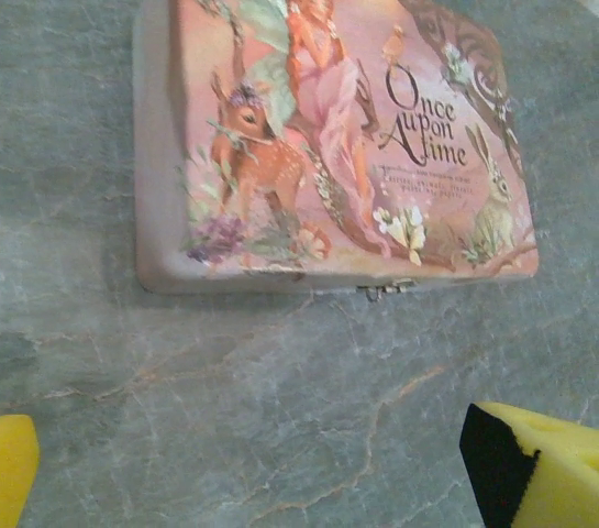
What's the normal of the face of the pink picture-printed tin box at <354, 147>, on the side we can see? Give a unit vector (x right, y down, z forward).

(0.59, -0.18, -0.79)

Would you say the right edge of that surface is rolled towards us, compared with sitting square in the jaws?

No.

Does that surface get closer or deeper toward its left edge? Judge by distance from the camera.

Closer.

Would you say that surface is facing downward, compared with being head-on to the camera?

No.

